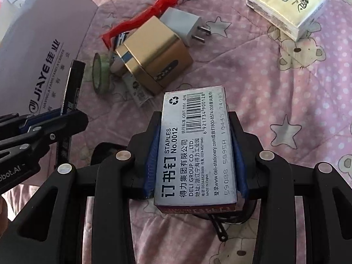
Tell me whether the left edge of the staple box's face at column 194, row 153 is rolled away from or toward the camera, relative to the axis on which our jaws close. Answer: Away
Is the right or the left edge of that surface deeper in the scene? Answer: Left
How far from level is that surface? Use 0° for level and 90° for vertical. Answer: 19 deg
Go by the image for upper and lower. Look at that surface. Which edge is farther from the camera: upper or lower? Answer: Upper
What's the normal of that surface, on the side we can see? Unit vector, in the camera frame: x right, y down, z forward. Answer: x=-0.28, y=-0.48, z=-0.84
